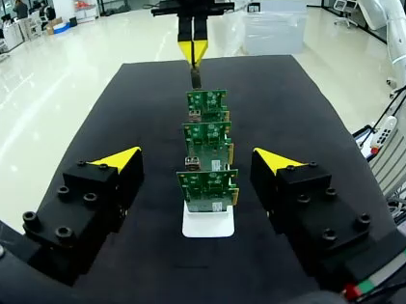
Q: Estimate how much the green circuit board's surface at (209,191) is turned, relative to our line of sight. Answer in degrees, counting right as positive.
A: 4
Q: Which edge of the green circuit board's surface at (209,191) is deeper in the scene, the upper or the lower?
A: The lower edge
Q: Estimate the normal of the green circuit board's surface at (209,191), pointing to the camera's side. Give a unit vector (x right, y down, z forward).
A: x=0.01, y=0.77, z=-0.64
